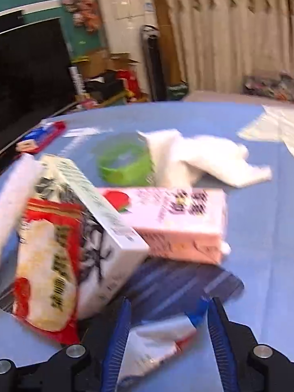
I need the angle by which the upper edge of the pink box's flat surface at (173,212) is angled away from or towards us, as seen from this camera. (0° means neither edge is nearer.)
44° away.
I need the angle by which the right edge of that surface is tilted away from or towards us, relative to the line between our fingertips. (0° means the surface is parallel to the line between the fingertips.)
8° towards.
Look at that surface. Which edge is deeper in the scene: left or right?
Left.
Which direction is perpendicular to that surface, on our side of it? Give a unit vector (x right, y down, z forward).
(-0.19, -0.73, -0.65)
